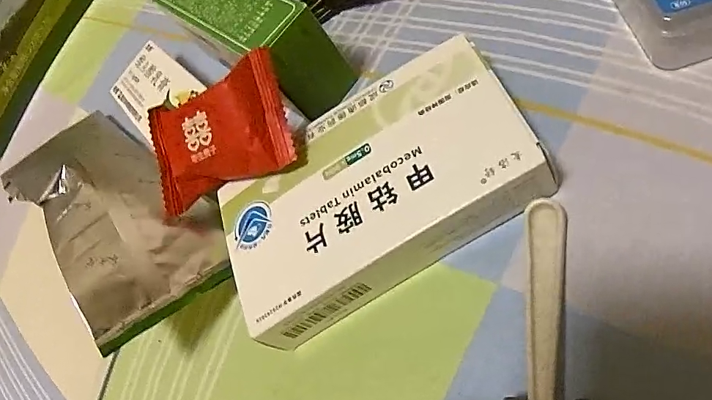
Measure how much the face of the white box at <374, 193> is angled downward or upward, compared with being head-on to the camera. 27° up
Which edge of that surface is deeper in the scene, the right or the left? Left
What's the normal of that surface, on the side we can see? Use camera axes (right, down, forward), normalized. (-0.46, -0.40, -0.79)
